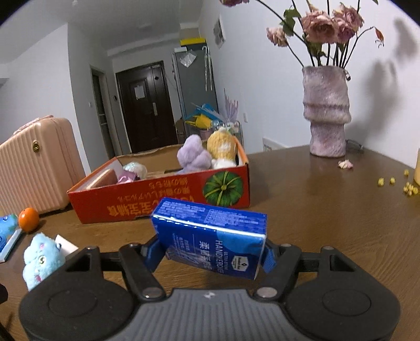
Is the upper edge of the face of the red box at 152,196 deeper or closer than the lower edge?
Closer
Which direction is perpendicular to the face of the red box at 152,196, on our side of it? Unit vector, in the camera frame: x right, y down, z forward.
x=-0.02, y=0.39, z=-0.92
